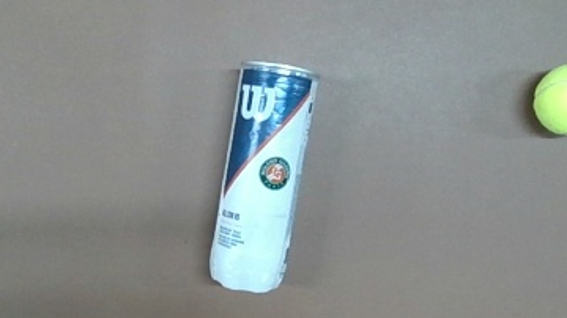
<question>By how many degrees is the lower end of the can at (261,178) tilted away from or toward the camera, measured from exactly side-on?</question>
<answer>away from the camera by 5 deg</answer>
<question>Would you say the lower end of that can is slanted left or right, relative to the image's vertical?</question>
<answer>left</answer>
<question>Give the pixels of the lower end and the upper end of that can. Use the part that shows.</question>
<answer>(242,290) and (280,63)</answer>
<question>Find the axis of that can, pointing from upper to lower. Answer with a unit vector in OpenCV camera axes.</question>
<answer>[-0.17, 0.98, 0.04]</answer>
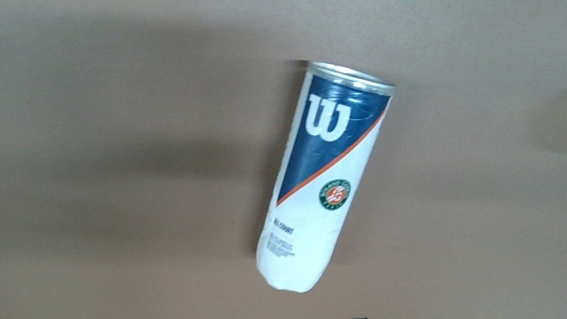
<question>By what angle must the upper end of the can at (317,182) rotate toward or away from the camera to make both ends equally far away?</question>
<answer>turn it away from the camera by 23 deg</answer>
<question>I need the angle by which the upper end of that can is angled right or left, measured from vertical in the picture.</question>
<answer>right by 19 deg</answer>
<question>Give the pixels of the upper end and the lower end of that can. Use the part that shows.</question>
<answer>(356,70) and (280,290)</answer>
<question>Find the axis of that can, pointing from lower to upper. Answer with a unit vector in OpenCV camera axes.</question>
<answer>[0.27, -0.91, -0.32]</answer>
